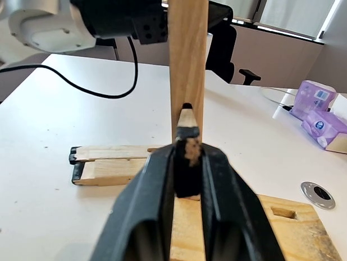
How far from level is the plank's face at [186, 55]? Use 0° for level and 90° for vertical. 71°
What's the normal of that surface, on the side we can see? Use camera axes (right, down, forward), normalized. (0.03, 0.24, -0.97)
